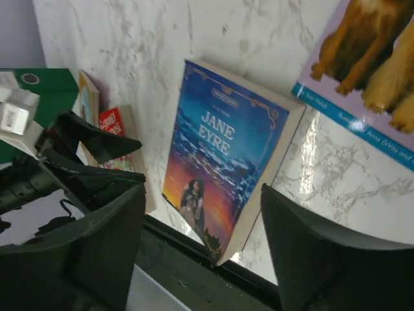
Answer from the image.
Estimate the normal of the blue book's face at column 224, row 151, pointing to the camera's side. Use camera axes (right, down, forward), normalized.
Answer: (-0.74, 0.18, -0.64)
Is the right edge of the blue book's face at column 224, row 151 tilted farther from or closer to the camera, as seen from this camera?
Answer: Closer.
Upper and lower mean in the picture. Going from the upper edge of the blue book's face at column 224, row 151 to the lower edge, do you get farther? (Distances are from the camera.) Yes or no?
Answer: Yes.
